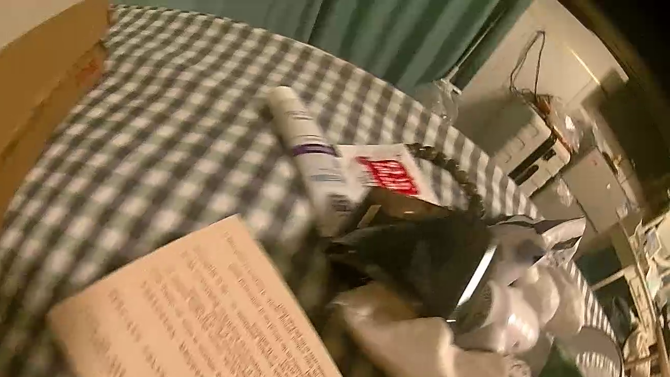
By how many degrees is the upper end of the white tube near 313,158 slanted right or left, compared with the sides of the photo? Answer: 25 degrees left
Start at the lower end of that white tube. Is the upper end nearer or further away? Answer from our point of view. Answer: Further away
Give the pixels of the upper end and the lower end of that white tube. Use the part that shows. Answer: 277,86 and 343,232
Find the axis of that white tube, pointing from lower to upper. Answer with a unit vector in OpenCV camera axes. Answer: x=-0.31, y=-0.81, z=0.49
